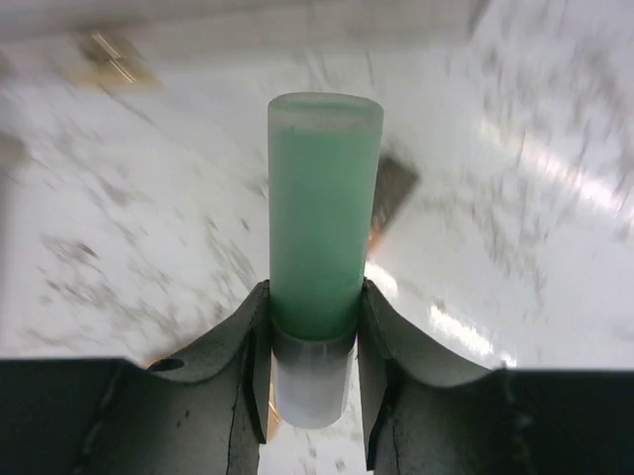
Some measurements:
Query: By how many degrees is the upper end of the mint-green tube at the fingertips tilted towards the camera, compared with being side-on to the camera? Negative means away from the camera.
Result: 30
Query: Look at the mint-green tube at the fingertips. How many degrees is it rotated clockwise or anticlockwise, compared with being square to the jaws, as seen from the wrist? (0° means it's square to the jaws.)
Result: clockwise by 4 deg
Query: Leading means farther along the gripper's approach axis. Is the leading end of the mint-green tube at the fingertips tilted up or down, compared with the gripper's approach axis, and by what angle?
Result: up by 70 deg
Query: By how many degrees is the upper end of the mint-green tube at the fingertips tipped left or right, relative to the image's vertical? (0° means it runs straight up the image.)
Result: right by 3 deg
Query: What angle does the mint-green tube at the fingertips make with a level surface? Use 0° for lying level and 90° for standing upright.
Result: 17 deg
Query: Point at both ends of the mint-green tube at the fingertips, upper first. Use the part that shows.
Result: (322, 93) and (309, 340)
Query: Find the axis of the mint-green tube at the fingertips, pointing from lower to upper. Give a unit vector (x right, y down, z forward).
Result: (0.05, -0.87, -0.50)
